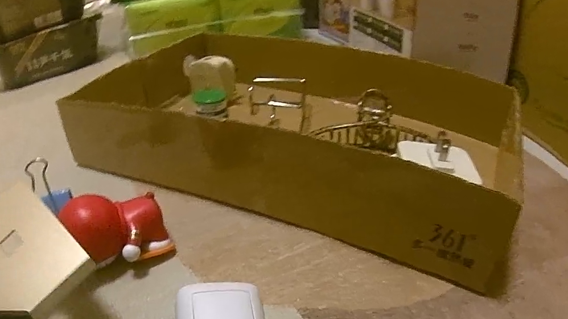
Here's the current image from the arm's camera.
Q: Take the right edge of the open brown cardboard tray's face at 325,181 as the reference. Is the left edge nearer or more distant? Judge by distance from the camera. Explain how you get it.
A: Normal (right, down, forward): [-0.43, 0.47, -0.77]
Result: More distant
